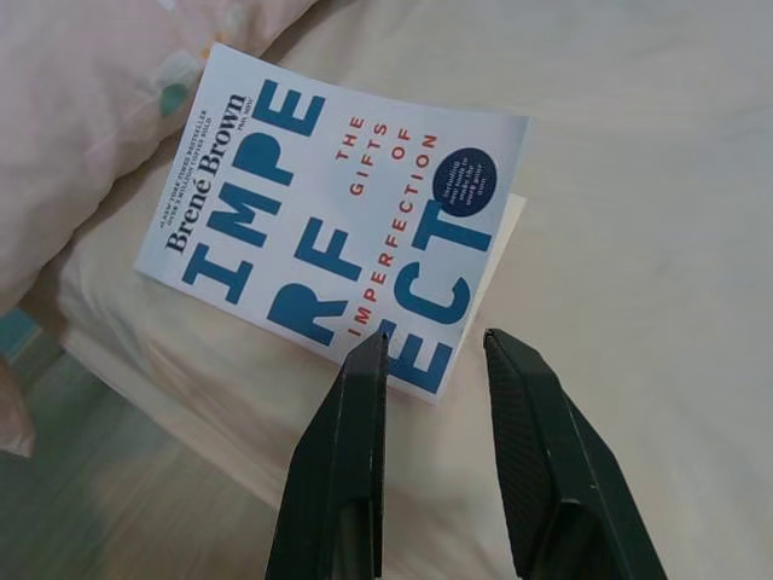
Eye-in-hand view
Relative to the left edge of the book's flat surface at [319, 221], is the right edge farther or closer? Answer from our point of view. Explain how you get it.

Normal (right, down, forward): [-0.25, -0.13, -0.96]
Result: Closer

